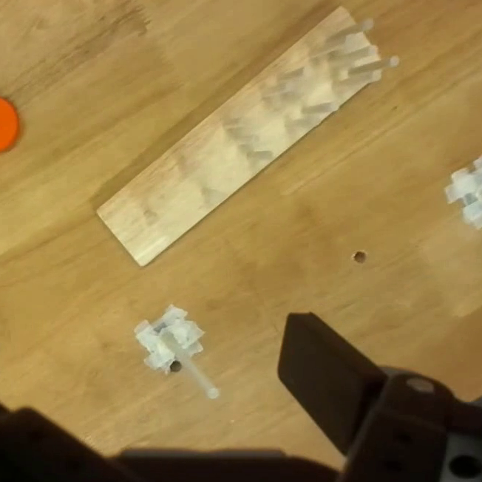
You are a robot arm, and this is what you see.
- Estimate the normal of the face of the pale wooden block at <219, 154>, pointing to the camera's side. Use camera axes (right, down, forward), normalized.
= [0.38, 0.12, -0.92]
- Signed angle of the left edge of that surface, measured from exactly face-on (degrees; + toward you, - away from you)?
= 20
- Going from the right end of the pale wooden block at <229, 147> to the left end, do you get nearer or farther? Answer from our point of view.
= nearer
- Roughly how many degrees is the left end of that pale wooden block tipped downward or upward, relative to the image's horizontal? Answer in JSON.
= {"direction": "down", "degrees": 39}
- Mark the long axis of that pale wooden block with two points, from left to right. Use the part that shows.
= <116, 239> and <368, 33>
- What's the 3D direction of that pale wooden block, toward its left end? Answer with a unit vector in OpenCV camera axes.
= [-0.74, 0.63, -0.22]
